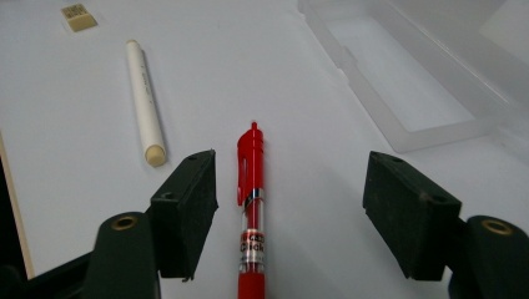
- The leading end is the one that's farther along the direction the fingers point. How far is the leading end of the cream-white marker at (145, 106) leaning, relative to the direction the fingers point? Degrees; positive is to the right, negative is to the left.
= -27
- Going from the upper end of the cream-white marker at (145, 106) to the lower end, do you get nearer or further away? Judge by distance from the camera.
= Nearer
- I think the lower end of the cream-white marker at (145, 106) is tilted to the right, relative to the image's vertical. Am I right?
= Yes
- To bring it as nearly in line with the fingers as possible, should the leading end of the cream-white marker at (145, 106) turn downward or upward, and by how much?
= Turn it 33 degrees downward
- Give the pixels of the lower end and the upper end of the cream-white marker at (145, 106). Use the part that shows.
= (158, 166) and (131, 40)
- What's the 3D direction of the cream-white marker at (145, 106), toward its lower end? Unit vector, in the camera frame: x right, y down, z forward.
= (0.39, 0.72, -0.58)
